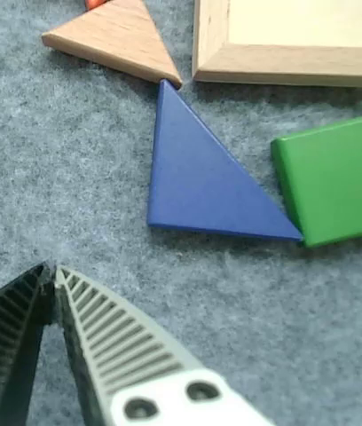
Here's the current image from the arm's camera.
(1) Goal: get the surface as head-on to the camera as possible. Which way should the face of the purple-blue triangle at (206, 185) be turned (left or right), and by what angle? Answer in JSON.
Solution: {"turn": "left", "degrees": 14}
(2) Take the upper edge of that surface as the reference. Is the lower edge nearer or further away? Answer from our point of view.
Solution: nearer
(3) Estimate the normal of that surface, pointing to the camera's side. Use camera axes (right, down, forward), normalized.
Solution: [0.18, -0.09, -0.98]
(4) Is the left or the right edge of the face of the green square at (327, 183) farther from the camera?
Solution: the right edge
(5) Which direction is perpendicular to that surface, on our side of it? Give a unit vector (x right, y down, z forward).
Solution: [0.13, -0.07, -0.99]
